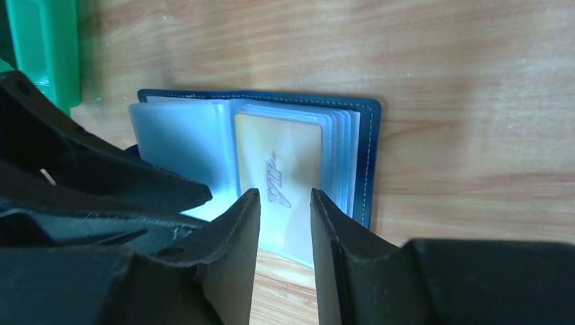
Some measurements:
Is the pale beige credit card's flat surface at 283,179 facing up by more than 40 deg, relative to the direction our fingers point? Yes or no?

No.

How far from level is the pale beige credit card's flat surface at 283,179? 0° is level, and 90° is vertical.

1 deg.

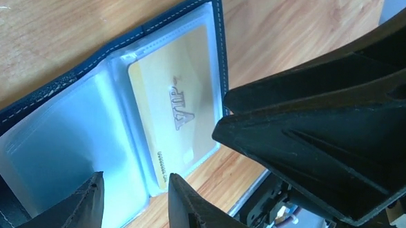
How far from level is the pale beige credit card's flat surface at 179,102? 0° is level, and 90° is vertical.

1 deg.

